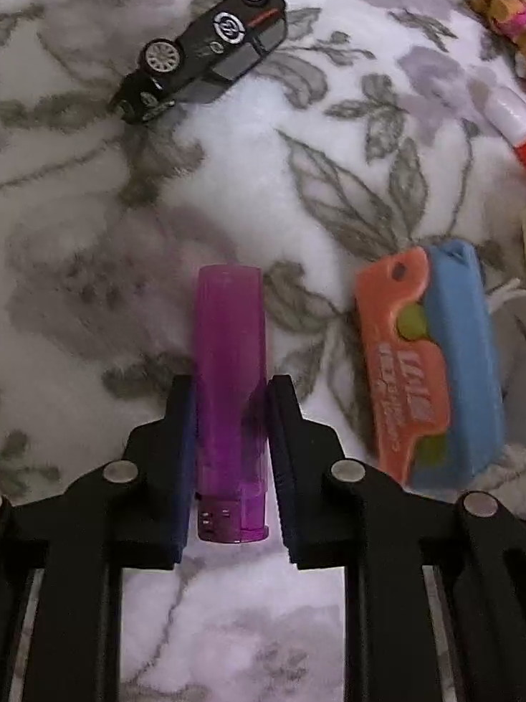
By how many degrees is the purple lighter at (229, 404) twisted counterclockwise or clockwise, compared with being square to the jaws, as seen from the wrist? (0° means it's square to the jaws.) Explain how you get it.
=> Ends: upper (231, 265); lower (227, 542)
Axis, lower to upper (right, down, forward): x=0.00, y=-1.00, z=0.10
Fingers: x=-0.09, y=-0.42, z=0.90
Result: clockwise by 1 degree
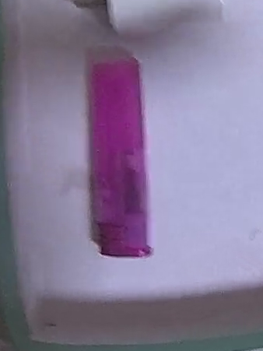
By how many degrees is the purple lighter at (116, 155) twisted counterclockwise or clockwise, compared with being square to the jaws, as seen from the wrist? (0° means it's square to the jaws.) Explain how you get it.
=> Ends: upper (111, 49); lower (121, 259)
Axis, lower to upper (right, down, forward): x=-0.05, y=-0.99, z=-0.09
Fingers: x=-0.03, y=-0.73, z=0.69
Result: counterclockwise by 4 degrees
